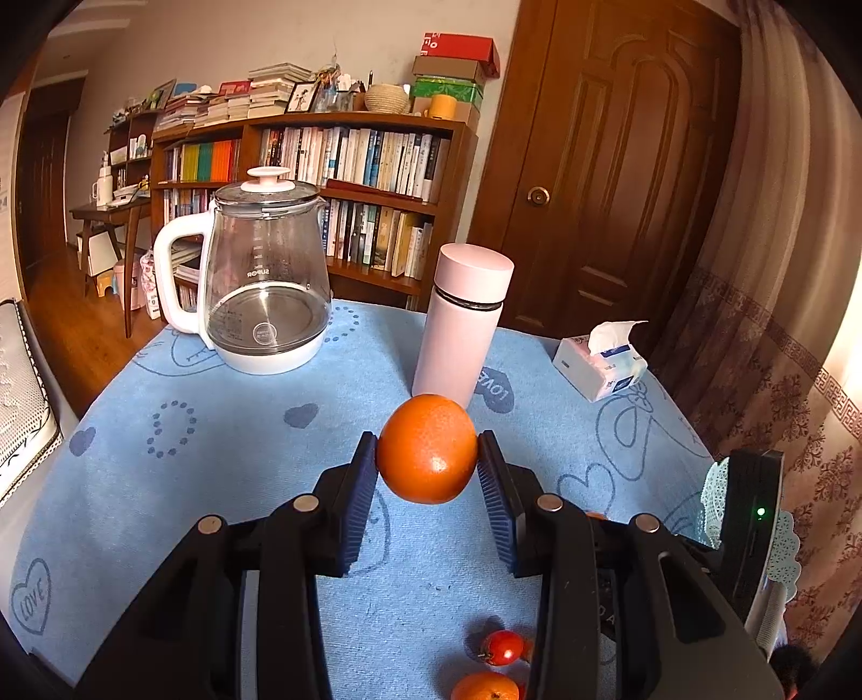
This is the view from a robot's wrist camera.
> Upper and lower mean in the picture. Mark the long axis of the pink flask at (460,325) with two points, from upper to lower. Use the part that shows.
(480,246) and (439,403)
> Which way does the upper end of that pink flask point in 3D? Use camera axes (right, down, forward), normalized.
x=0.18, y=-0.81, z=-0.56
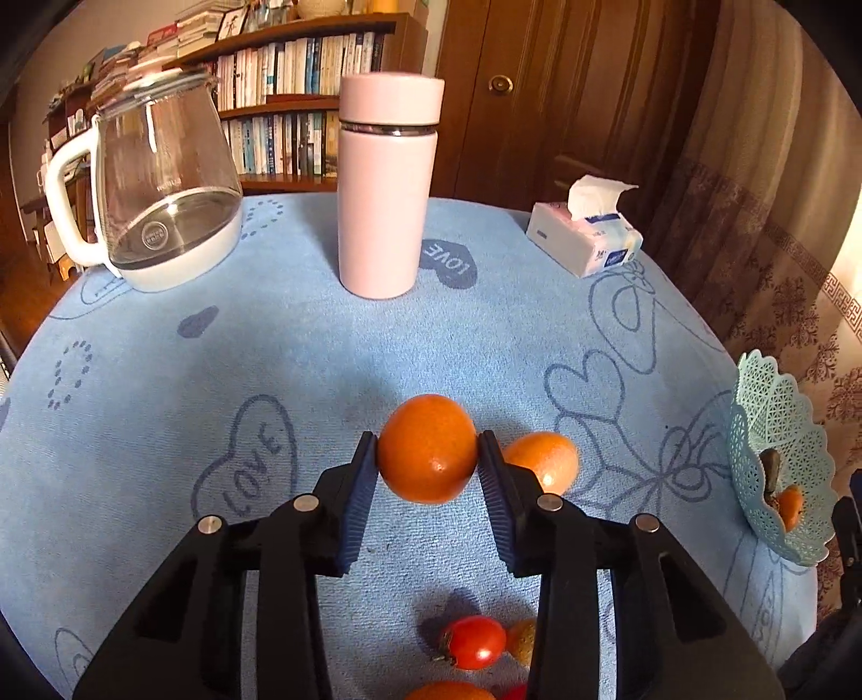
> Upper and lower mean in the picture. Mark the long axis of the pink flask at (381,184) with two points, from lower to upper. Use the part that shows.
(375,300) and (392,71)
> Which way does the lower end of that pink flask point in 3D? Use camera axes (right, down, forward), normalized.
x=-0.14, y=0.66, z=0.74
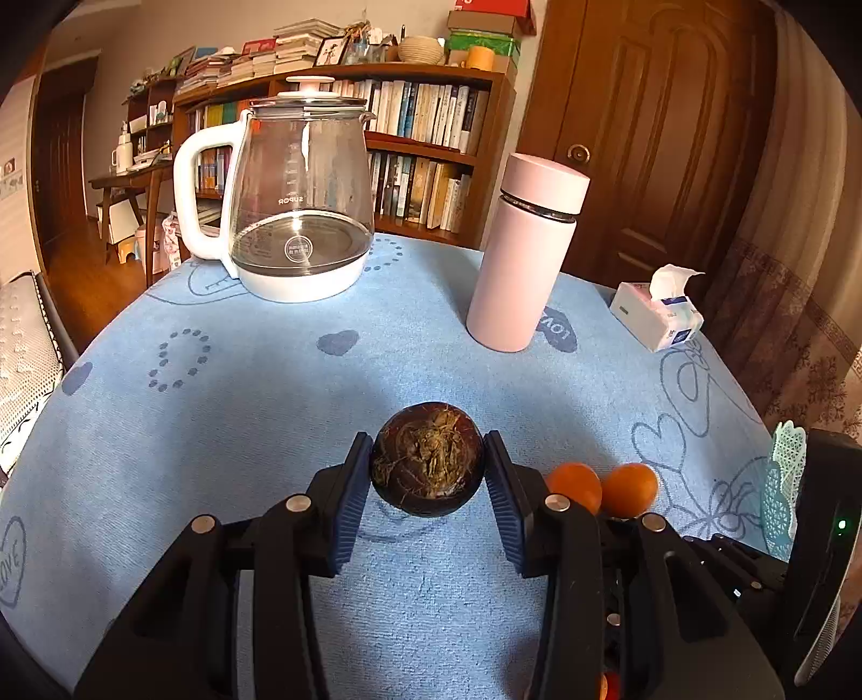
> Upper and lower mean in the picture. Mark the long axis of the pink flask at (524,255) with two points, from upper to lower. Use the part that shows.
(552,161) and (493,349)
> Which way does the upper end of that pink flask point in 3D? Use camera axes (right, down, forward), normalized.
x=0.15, y=-0.74, z=-0.66
